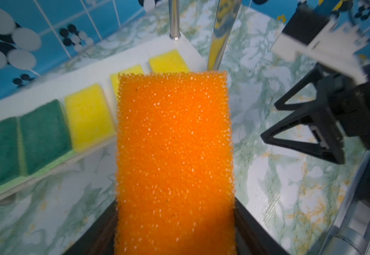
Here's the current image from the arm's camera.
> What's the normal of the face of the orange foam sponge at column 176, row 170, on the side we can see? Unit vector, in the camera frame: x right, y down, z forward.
x=0.07, y=-0.06, z=-1.00
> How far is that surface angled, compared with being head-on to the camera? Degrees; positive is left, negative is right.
-1
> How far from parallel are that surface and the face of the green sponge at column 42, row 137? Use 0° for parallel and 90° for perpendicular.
21 degrees
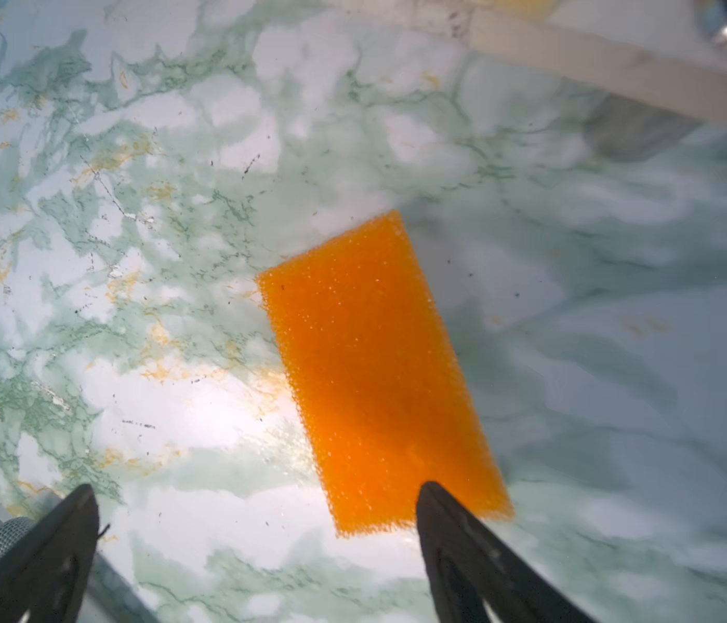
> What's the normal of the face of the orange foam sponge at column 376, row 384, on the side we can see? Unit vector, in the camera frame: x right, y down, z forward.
x=-0.16, y=0.02, z=-0.99
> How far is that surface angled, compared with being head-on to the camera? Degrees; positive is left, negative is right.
8
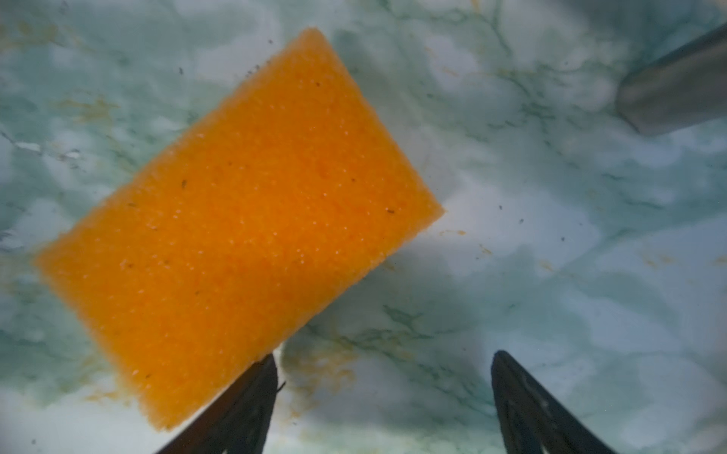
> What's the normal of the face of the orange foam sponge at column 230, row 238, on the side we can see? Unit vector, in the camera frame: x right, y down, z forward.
x=-0.07, y=0.06, z=-1.00
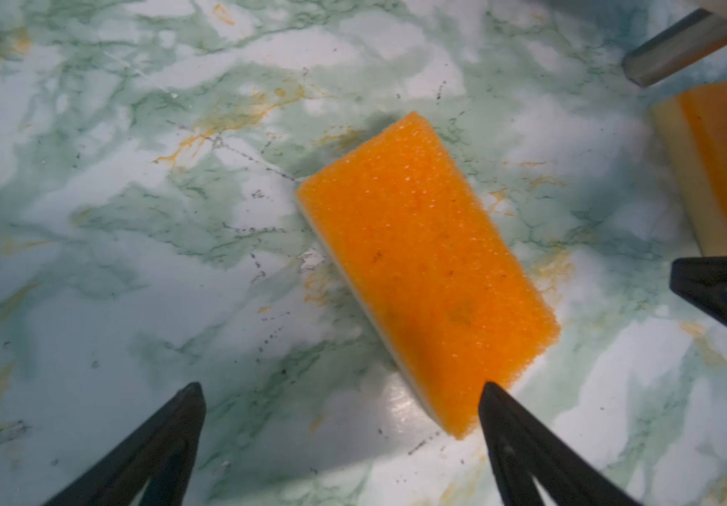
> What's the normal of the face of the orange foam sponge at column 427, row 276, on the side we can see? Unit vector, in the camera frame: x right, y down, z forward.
x=0.26, y=-0.10, z=-0.96
